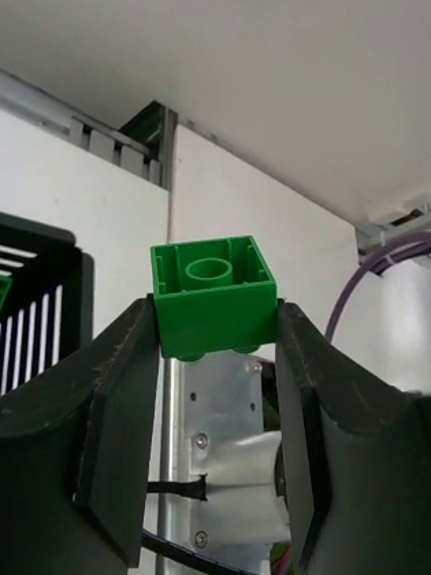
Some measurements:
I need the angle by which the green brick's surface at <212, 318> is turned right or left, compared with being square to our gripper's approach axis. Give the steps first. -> Normal (right, down, forward): (0.05, 0.54, -0.84)
Fingers: (0.02, -0.81, 0.58)
Result: right by 6 degrees
